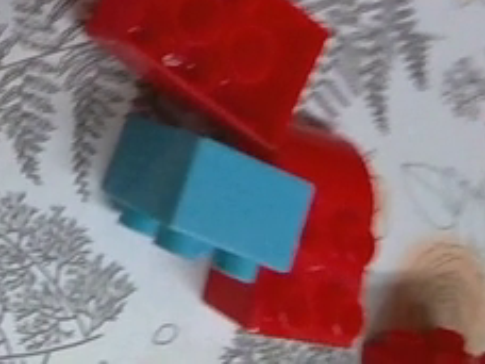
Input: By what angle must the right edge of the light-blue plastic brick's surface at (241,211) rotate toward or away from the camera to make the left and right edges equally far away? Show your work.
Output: Normal (right, down, forward): x=0.56, y=0.21, z=-0.80
Result: Turn it 35° toward the camera
